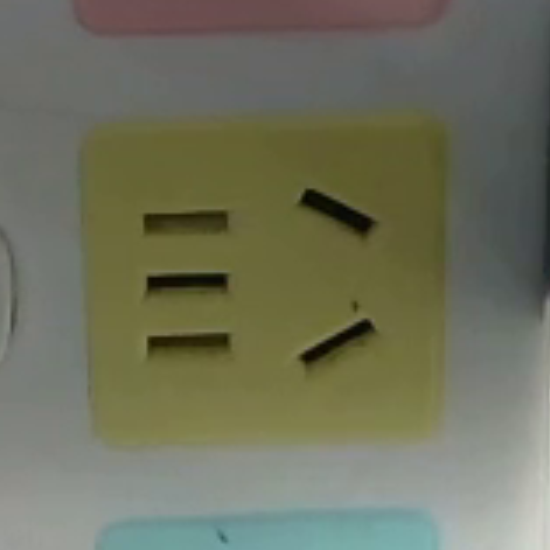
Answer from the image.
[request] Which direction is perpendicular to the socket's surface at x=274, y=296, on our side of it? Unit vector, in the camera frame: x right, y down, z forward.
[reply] [0.08, 0.48, -0.87]
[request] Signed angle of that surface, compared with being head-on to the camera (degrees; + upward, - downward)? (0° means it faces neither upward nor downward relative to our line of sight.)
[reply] -30
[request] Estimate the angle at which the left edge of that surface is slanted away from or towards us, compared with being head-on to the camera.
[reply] 5 degrees towards.
